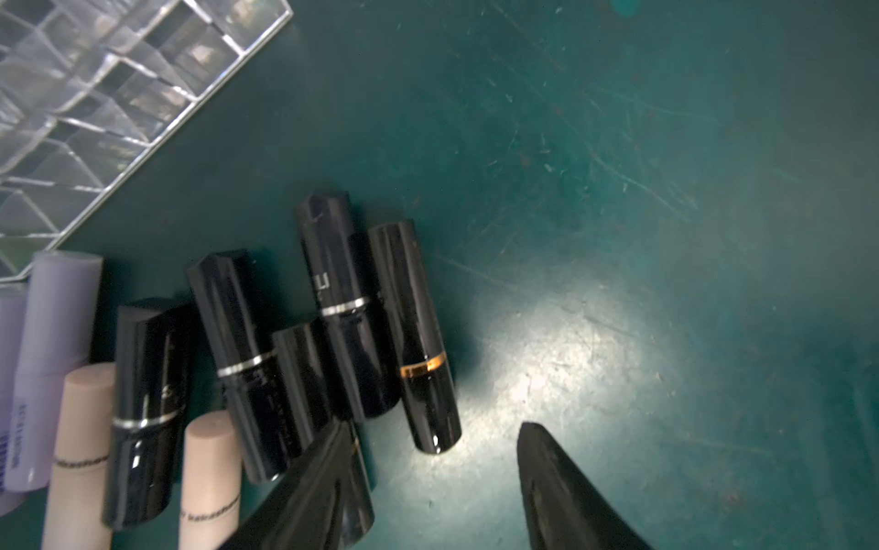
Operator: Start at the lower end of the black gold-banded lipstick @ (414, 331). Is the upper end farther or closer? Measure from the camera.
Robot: closer
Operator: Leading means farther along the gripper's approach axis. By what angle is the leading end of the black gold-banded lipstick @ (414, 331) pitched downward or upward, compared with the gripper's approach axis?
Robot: 66 deg up
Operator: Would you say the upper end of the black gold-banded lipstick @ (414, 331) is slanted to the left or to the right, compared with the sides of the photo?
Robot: left
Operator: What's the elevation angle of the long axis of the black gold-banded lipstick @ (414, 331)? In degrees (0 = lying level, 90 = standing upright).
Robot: 2 deg
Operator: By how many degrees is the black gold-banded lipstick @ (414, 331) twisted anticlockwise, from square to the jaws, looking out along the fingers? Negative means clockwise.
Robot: 14
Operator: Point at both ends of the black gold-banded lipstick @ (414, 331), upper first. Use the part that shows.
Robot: (389, 223) and (442, 452)
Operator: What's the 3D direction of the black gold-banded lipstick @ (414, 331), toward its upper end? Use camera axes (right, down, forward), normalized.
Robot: [-0.23, -0.97, -0.08]
